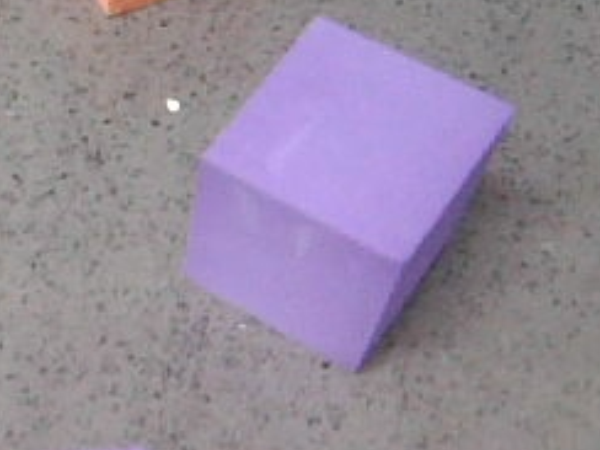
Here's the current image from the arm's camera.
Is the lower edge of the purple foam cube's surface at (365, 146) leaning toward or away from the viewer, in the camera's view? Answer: Toward.
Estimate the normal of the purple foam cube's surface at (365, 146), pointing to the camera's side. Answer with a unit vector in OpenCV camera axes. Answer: [0.17, -0.56, -0.81]
